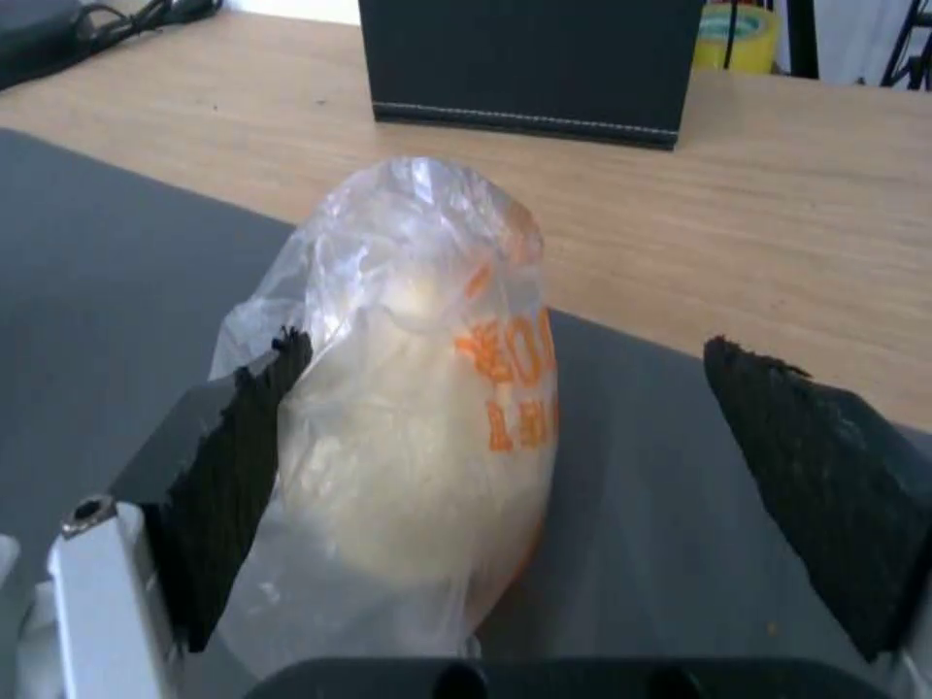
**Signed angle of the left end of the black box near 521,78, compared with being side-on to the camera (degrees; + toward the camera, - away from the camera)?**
-12

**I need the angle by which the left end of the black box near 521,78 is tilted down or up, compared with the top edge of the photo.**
Up by 4°.

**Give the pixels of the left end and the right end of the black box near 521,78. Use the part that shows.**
362,66 and 689,91

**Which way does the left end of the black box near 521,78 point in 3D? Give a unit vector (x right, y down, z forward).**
[-0.96, -0.16, 0.25]

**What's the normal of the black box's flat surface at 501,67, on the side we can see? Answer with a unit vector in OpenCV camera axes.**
[-0.28, 0.65, -0.70]

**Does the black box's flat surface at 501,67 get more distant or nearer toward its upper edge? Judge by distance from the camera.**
Nearer.

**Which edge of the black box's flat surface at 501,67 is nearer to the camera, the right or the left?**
Right.

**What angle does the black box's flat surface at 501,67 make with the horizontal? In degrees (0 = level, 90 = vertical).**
89°.

